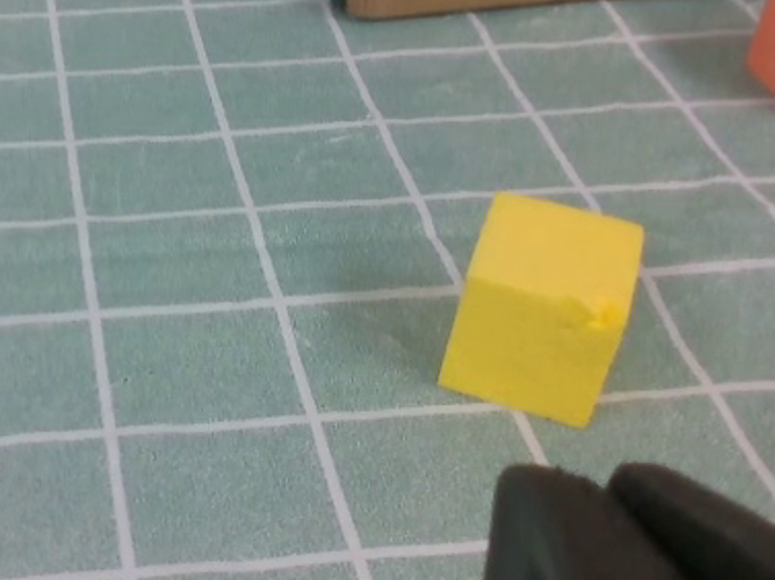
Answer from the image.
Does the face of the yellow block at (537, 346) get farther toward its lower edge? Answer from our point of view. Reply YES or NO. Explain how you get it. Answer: Normal (right, down, forward): (-0.24, 0.57, -0.78)
Result: YES
